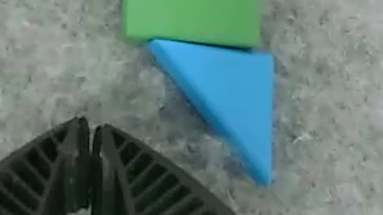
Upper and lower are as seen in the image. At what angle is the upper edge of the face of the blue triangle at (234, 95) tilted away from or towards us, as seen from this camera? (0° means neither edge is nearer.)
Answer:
away by 3 degrees
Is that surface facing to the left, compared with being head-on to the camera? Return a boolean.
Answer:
false
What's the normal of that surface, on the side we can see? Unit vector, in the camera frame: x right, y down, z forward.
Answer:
x=0.37, y=-0.03, z=-0.93
